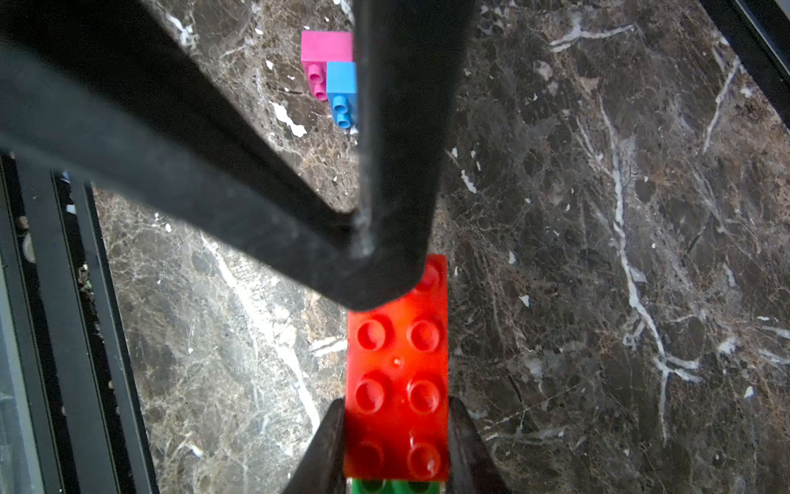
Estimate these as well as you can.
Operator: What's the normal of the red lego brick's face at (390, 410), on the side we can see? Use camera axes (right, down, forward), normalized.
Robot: [-0.05, -0.21, -0.98]
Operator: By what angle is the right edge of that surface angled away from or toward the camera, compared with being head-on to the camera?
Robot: toward the camera by 4 deg
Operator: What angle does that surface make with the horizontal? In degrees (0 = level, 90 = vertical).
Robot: 8 deg
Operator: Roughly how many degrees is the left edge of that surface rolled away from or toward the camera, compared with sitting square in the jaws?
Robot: away from the camera by 4 deg
